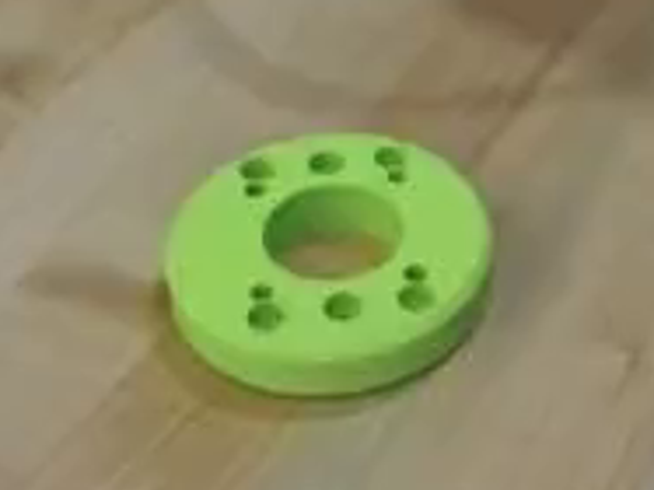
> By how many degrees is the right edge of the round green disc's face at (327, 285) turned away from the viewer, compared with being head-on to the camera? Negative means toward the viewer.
-4
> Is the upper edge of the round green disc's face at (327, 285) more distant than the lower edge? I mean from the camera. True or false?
True.
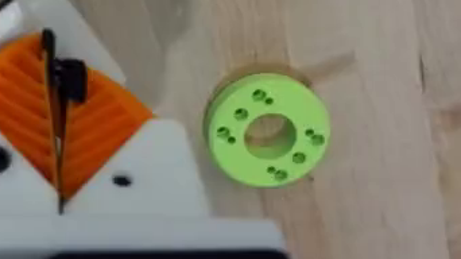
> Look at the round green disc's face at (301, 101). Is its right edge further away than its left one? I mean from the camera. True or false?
True.
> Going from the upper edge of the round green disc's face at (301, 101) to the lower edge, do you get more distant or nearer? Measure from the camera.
More distant.
